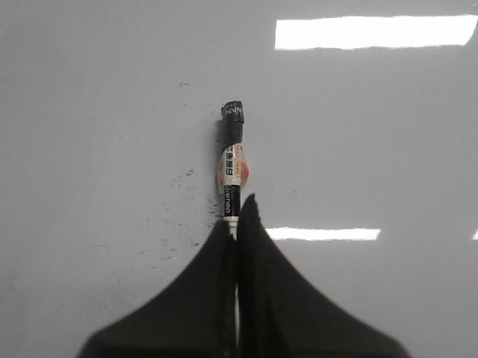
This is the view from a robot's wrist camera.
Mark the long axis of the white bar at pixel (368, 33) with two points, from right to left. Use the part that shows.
(476, 31) and (275, 35)

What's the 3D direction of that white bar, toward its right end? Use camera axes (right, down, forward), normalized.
[1.00, -0.02, 0.01]

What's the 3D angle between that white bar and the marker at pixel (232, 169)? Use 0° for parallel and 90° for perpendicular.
89°

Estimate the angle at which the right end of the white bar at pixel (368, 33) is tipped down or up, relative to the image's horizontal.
1° up

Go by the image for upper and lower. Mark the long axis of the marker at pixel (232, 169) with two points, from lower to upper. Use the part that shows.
(232, 237) and (232, 101)

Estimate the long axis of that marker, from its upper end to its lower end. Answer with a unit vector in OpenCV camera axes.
[0.00, 1.00, -0.06]

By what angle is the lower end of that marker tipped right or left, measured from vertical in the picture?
0°

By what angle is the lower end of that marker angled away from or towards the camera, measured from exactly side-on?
5° towards

